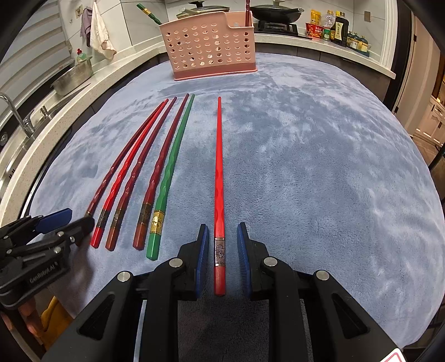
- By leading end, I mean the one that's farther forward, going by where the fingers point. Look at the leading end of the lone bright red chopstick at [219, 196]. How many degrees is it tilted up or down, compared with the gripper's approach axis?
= Up by 40 deg.
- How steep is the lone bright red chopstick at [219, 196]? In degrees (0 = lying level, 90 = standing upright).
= 1 deg.
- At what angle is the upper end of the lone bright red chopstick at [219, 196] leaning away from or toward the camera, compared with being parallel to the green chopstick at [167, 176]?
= Away by 1 deg.
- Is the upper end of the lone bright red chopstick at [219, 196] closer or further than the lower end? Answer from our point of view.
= Further.
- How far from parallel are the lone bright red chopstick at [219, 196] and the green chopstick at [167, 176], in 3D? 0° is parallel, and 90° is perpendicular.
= 2 deg.
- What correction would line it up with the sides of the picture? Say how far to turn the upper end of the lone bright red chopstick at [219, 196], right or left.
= 0 deg.
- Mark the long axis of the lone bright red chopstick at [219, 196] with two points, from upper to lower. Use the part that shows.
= [219, 96] and [219, 296]
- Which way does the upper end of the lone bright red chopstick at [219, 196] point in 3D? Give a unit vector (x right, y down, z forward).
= x=-0.01, y=-0.80, z=0.60
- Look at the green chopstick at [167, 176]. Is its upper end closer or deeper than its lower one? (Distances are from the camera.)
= Deeper.
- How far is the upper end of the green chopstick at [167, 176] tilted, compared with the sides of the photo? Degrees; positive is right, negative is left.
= 14
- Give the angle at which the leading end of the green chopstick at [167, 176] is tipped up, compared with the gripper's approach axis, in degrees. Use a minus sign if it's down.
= 41
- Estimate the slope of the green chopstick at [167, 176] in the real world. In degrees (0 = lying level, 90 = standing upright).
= 0 deg.
